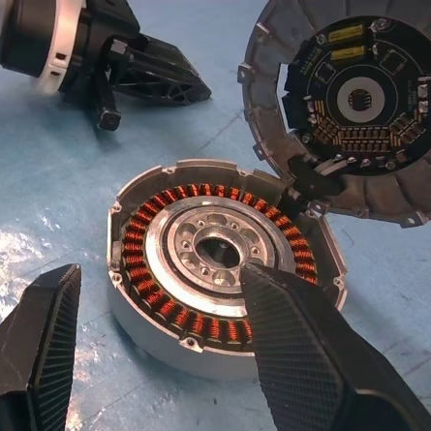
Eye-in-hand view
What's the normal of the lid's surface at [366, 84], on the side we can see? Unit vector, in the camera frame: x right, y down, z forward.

[-0.64, 0.52, -0.56]

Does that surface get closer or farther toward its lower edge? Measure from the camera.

farther

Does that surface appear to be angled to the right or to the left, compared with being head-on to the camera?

left

